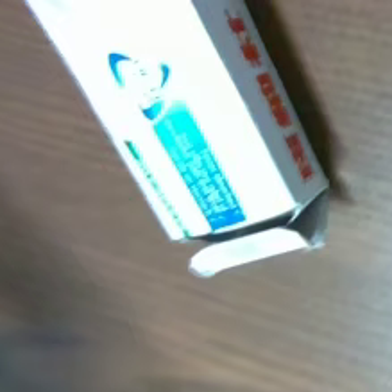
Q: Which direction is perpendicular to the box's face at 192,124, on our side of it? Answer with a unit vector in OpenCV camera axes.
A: [-0.55, 0.37, -0.75]
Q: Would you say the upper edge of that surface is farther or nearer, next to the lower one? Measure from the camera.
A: nearer
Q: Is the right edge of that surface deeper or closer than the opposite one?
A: closer
